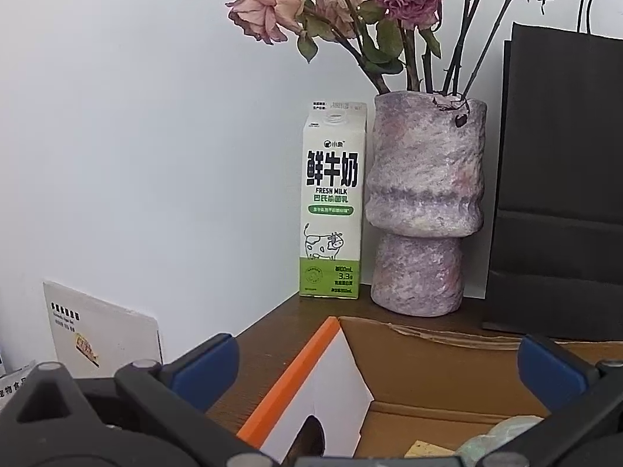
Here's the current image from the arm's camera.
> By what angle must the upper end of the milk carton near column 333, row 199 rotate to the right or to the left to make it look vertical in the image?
turn it to the left by 3°
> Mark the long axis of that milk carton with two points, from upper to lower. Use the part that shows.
column 340, row 101 and column 329, row 297
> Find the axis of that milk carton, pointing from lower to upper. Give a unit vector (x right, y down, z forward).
x=0.04, y=-0.98, z=-0.19
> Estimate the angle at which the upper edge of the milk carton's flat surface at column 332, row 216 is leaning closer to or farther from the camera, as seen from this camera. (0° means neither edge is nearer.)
closer to the camera by 9°
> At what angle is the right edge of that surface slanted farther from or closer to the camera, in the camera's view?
closer to the camera by 7°
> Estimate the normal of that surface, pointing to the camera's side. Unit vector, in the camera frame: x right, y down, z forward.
x=-0.16, y=0.19, z=-0.97
